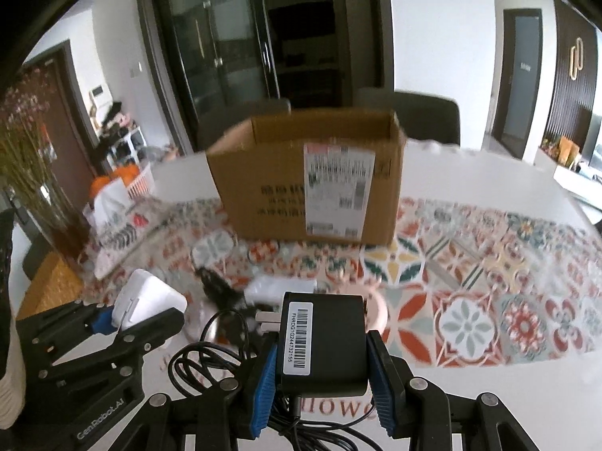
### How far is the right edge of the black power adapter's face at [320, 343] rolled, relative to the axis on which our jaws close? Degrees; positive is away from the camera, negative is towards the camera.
2

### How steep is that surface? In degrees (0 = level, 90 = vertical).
8 degrees

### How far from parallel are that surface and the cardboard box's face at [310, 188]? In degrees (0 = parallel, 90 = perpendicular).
89 degrees

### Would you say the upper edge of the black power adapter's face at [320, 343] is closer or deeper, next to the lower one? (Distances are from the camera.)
deeper

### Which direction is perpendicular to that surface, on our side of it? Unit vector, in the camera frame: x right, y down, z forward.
(-0.02, -0.77, -0.64)

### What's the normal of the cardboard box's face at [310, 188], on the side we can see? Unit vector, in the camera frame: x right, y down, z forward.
(-0.26, 0.64, -0.72)

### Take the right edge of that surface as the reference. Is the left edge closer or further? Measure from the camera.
further

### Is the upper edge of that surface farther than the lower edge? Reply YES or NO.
NO

